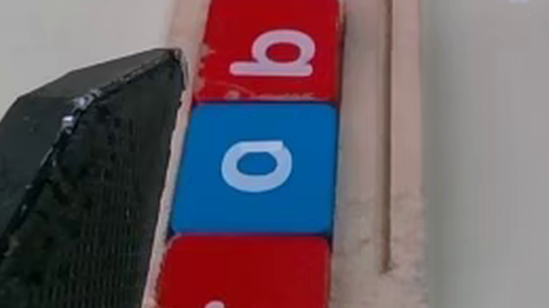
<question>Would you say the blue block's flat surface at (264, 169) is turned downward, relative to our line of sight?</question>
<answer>No.</answer>
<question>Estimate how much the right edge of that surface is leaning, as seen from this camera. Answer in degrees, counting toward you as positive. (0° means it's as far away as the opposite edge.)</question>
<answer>6</answer>
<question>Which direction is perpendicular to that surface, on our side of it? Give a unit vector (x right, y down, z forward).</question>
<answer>[-0.09, -0.53, -0.84]</answer>
